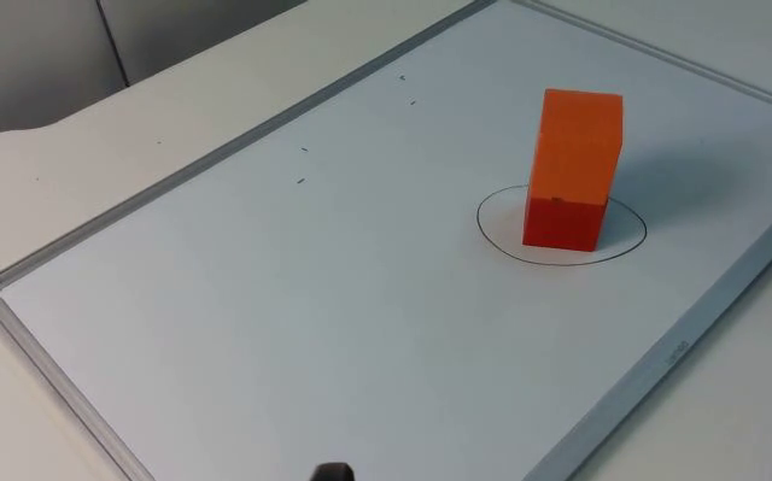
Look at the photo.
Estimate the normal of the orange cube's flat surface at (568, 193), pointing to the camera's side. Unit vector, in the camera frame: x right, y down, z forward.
x=-0.21, y=0.70, z=-0.68
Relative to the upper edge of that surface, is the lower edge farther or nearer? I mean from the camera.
farther
